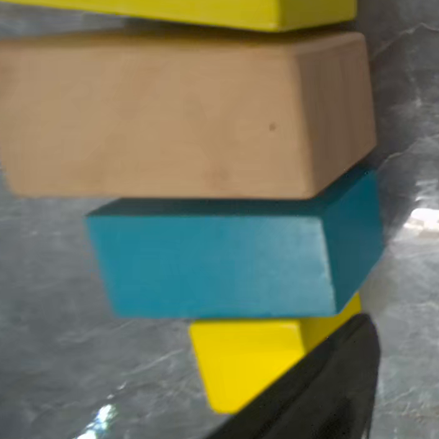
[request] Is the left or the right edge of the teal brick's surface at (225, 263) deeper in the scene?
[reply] The left edge.
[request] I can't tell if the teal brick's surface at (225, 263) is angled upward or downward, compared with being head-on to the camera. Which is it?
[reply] Downward.
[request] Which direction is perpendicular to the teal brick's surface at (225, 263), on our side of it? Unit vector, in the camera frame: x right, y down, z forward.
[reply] x=-0.59, y=0.44, z=-0.67
